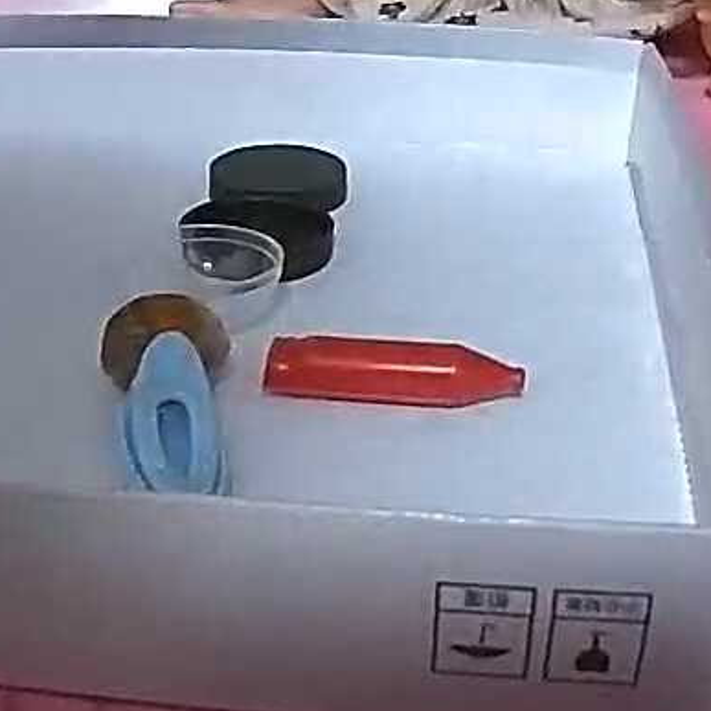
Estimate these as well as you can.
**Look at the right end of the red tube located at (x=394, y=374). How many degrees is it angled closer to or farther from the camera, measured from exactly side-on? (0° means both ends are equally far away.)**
closer to the camera by 2°

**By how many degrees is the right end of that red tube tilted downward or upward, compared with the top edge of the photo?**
downward by 4°

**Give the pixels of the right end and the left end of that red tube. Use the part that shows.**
(x=524, y=383) and (x=263, y=365)

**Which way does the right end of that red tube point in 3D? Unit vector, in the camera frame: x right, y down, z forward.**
[1.00, 0.07, -0.06]

